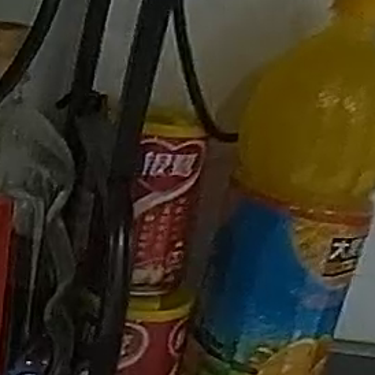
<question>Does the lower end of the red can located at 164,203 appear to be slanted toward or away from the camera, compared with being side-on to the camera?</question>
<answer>Away.</answer>
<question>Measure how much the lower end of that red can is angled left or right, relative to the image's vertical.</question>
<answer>Left by 7°.</answer>
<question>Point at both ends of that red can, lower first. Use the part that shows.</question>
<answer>154,297 and 177,109</answer>
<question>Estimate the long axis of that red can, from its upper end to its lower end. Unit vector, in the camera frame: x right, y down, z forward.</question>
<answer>(-0.10, 0.96, 0.27)</answer>
